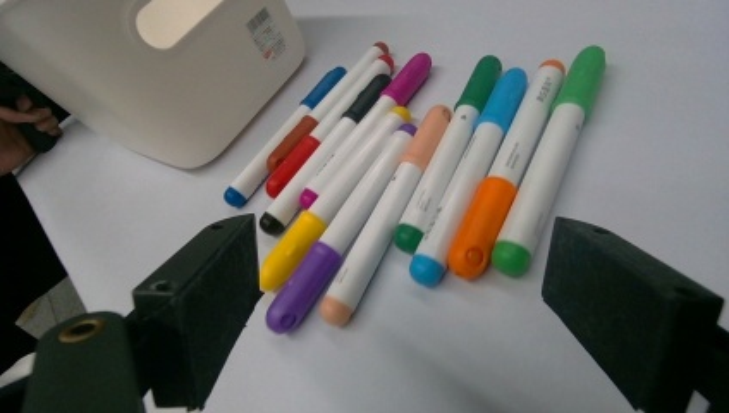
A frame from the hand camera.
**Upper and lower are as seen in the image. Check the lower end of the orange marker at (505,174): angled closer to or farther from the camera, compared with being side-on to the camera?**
closer to the camera

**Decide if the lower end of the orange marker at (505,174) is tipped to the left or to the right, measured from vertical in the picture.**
to the left

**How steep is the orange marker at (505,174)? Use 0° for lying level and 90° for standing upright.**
2°

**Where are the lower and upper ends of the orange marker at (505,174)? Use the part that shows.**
(458,275) and (558,61)

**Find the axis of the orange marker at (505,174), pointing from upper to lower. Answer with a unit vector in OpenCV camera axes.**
(-0.50, 0.77, -0.40)

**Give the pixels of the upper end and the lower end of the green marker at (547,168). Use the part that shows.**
(597,46) and (503,273)

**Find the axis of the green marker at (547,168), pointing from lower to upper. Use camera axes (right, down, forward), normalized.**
(0.49, -0.79, 0.37)

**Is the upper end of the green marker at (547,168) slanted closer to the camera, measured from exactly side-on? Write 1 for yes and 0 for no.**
0

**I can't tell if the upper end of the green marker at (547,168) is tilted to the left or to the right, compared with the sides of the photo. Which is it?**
to the right

